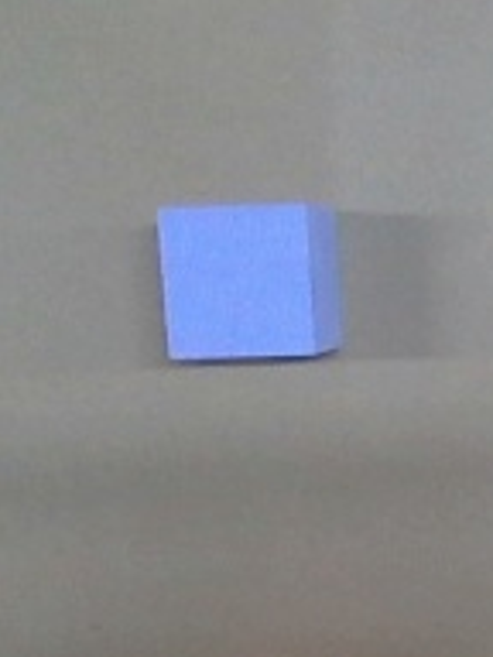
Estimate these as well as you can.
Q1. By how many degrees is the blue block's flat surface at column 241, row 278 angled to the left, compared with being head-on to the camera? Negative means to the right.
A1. 14

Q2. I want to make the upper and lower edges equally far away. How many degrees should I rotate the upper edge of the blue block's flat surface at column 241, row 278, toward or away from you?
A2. turn it away from me by 1 degree

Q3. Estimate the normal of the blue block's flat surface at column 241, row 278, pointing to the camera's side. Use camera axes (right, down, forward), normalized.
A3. (-0.25, 0.05, -0.97)

